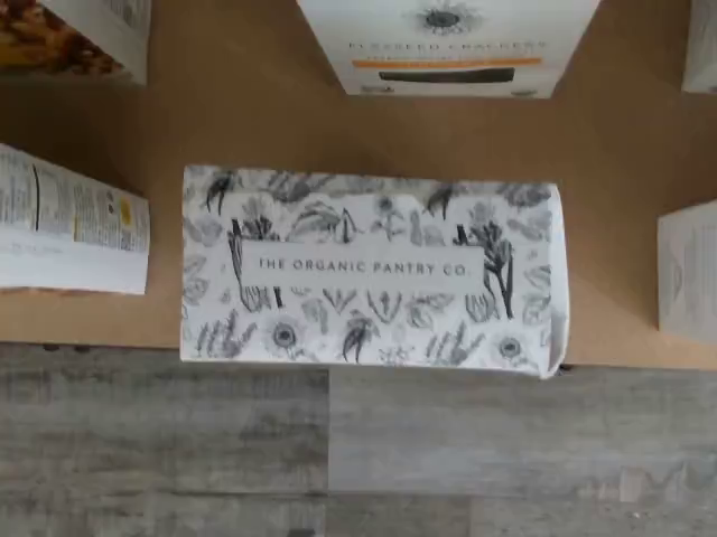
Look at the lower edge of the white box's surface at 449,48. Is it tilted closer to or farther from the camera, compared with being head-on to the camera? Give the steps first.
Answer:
Normal (right, down, forward): x=-0.02, y=1.00, z=-0.03
Result: farther
